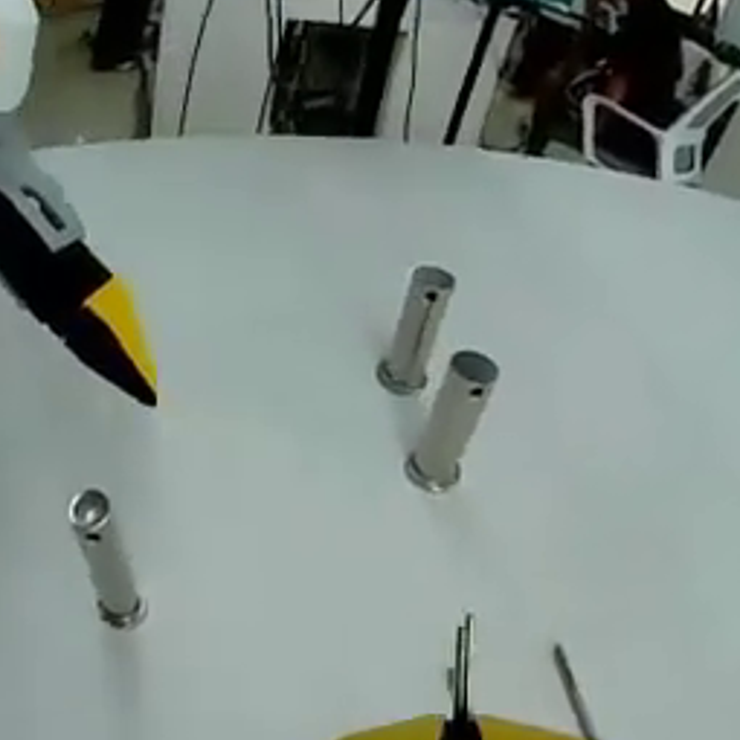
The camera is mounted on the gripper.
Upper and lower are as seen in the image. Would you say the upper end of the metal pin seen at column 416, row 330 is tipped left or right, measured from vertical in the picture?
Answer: right
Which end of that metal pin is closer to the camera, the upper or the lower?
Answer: upper
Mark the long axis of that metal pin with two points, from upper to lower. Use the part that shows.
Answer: column 438, row 267 and column 395, row 394
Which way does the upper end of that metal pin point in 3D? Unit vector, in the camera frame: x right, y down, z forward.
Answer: [0.21, -0.74, -0.64]
